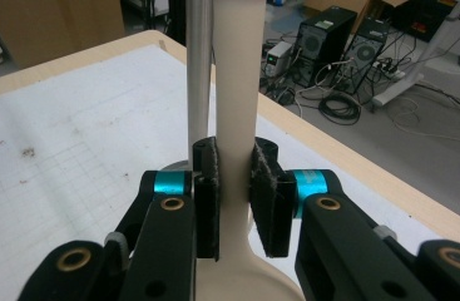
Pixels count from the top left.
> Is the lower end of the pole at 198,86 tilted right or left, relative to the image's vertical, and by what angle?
2 degrees left
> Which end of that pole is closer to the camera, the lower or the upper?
upper
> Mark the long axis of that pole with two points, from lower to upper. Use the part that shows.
195,163 and 202,0
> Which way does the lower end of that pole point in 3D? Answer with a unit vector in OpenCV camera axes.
(-0.12, 0.65, 0.75)
